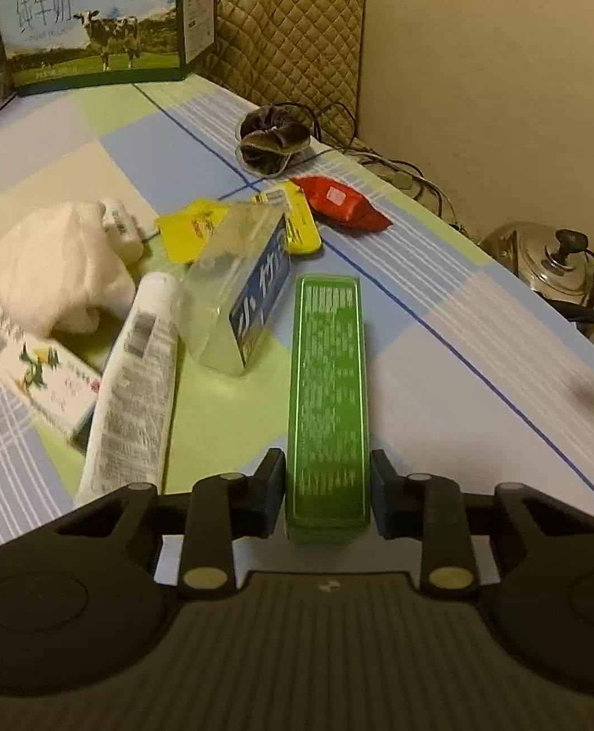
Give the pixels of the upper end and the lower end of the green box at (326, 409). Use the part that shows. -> (327, 275) and (326, 543)
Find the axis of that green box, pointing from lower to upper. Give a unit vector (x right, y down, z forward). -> [0.04, -0.87, 0.50]
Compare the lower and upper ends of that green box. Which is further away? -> The upper end.
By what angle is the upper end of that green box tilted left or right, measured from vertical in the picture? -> 0°.
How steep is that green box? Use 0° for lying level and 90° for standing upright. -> 2°.
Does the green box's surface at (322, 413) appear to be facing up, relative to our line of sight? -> Yes.
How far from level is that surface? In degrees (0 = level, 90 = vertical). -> 3°.
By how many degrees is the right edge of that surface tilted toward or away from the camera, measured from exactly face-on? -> Away from the camera by 3°.
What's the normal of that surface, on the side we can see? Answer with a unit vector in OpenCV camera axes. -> [0.00, -0.50, -0.87]
